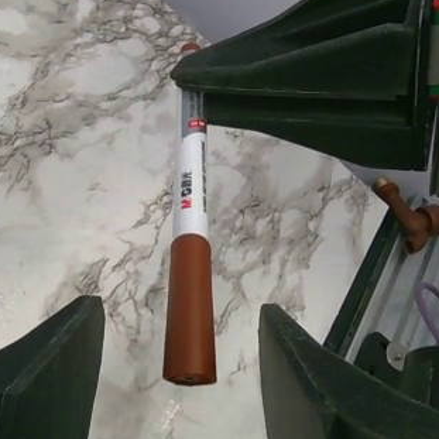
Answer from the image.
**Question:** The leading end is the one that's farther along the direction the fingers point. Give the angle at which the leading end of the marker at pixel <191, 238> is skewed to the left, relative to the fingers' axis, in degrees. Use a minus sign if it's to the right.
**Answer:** 0

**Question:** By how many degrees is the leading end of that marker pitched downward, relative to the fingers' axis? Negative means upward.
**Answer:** 0

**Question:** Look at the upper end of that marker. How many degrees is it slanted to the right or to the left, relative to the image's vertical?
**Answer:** 0 deg.

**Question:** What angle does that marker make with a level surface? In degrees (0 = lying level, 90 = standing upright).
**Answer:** 13 deg.

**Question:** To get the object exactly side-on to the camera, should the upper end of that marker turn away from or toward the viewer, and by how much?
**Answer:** Turn it toward the viewer by 44 deg.

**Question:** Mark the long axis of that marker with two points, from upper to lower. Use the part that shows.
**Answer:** <191, 91> and <190, 384>

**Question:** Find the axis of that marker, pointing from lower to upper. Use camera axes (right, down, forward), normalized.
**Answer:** x=-0.03, y=-0.74, z=0.67

